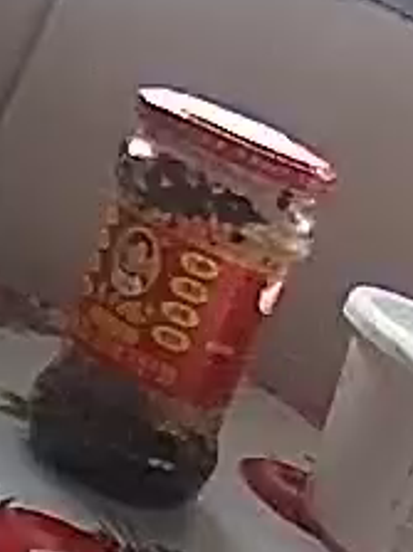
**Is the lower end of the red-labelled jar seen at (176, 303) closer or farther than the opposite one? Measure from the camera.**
farther

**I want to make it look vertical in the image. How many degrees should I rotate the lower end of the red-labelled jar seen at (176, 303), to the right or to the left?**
turn it 20 degrees right

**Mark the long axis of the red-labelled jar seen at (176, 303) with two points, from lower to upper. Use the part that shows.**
(103, 494) and (244, 114)

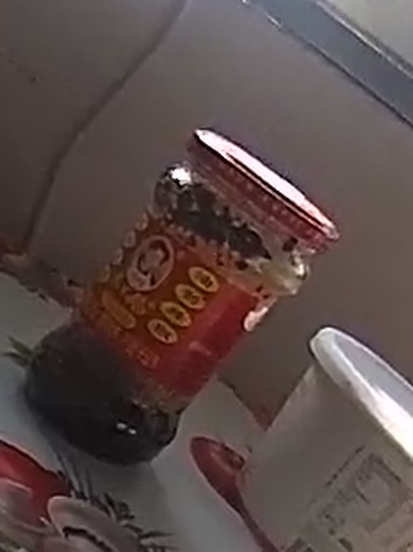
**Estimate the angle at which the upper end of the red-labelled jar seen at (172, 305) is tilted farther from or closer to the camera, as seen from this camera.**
14 degrees closer

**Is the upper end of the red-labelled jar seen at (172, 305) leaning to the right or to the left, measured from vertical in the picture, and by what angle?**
38 degrees right

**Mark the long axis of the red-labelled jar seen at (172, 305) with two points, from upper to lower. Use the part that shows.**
(277, 174) and (67, 439)

